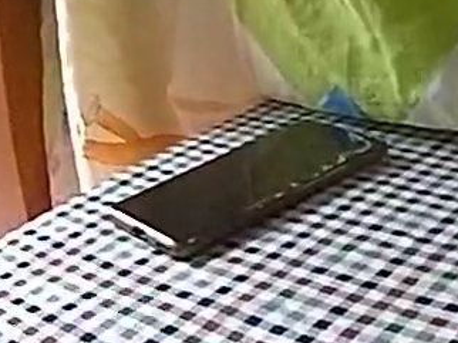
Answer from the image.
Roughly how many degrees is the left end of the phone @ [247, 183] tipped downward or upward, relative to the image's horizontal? downward by 25°
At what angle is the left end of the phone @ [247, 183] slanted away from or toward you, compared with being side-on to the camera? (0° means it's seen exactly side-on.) toward me by 34°
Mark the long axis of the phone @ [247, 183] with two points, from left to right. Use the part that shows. [123, 244] and [373, 125]
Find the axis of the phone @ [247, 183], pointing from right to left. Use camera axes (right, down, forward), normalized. (-0.78, 0.33, -0.53)
